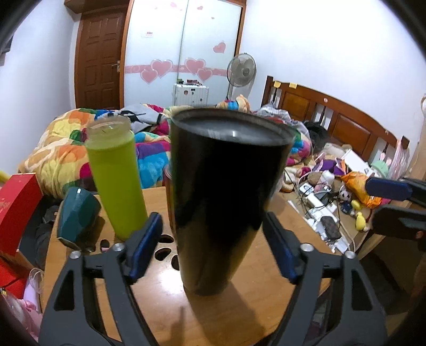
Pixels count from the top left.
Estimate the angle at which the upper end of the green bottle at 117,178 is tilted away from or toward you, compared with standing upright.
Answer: away by 1 degree
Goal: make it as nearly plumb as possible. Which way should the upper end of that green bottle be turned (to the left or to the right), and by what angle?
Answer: 0 degrees
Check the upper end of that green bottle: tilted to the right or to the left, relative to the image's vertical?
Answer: left
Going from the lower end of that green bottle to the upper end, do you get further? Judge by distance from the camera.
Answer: no
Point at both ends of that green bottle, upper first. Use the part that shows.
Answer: 108,117 and 135,236
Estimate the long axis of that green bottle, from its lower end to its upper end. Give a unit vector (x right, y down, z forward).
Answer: (0.11, -0.85, -0.51)
